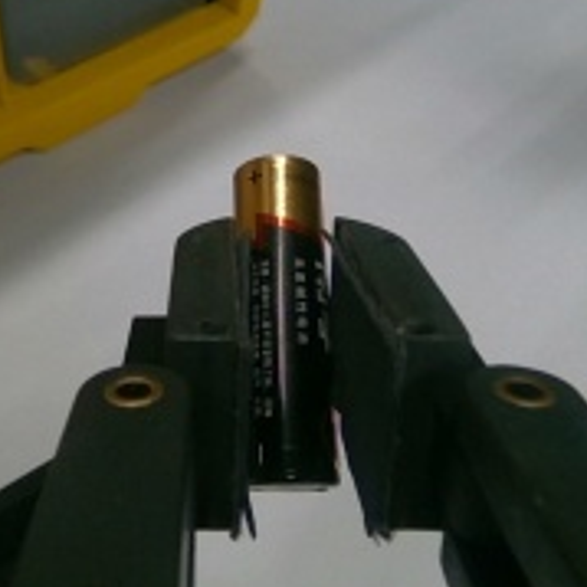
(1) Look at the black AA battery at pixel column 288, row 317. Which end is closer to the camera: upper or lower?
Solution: lower
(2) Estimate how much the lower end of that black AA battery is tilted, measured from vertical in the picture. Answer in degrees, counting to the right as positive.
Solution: 4
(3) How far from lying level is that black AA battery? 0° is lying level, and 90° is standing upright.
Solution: 11 deg
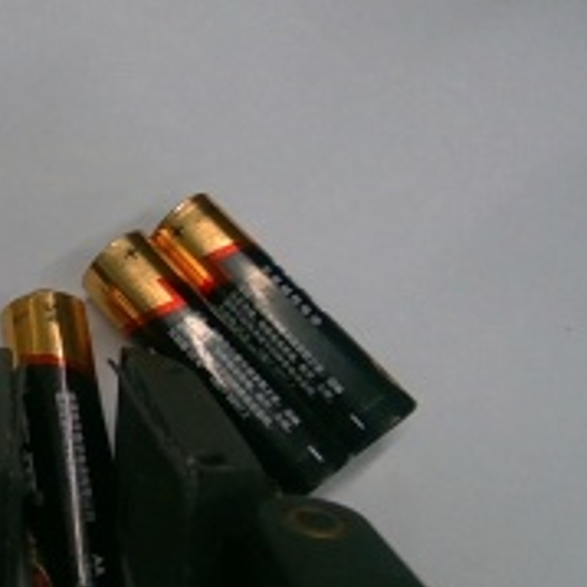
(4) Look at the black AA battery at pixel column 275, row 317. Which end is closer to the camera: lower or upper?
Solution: lower
